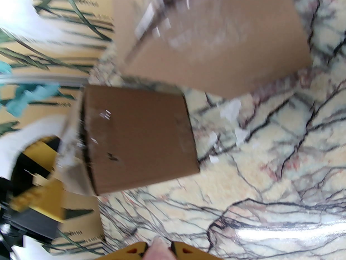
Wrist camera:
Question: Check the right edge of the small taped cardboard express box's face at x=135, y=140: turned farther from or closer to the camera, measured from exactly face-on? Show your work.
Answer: Normal (right, down, forward): [0.64, -0.21, -0.73]
Result: Farther from the camera.

